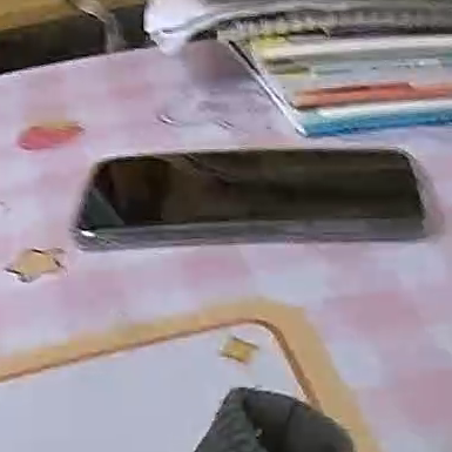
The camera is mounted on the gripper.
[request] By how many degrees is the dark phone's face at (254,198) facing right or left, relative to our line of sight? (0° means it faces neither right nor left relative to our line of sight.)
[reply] 4 degrees left
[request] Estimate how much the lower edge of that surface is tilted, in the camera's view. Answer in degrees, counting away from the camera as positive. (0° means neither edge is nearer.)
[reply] -59
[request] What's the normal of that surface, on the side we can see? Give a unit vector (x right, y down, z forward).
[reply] x=-0.06, y=-0.84, z=-0.54
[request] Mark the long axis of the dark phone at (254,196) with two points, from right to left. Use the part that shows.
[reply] (436,196) and (73,205)
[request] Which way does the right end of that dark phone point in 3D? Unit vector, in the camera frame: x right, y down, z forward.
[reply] x=1.00, y=-0.02, z=-0.07
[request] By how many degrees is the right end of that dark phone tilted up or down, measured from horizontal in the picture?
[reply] 1 degree up
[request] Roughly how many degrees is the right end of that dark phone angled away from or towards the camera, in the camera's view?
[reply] 2 degrees towards
